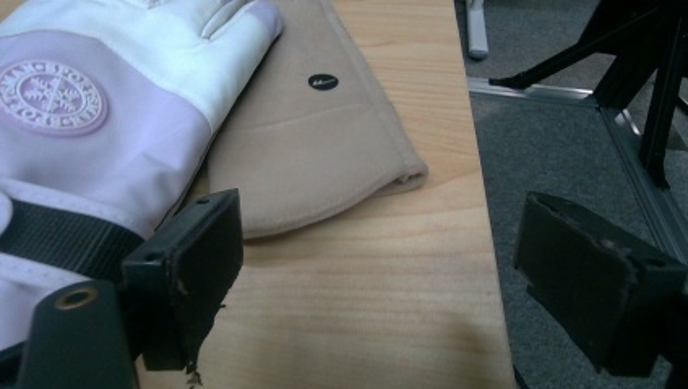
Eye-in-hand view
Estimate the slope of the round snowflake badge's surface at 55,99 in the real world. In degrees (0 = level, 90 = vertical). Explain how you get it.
Normal (right, down, forward): (0.54, -0.43, -0.72)
Up: (0.02, -0.62, -0.78)
Result: 33°.
